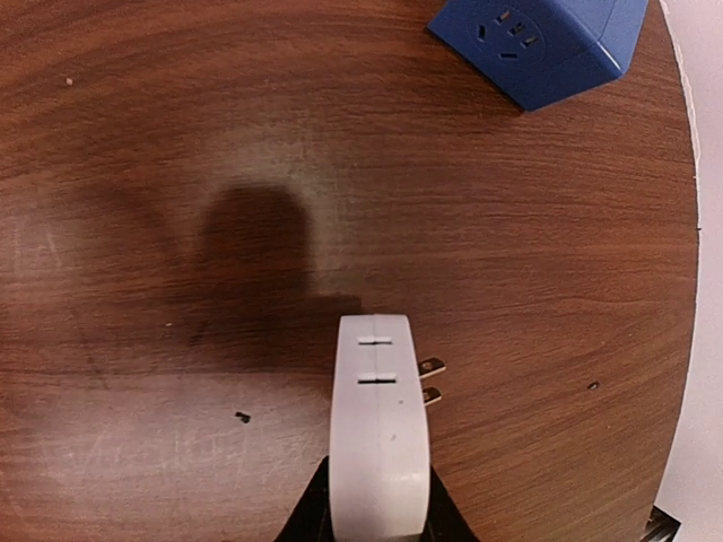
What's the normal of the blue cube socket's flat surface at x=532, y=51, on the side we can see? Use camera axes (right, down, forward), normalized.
x=-0.54, y=0.84, z=-0.03
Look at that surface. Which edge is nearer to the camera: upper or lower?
The upper edge.
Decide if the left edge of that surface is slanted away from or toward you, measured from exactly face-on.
Away from me.
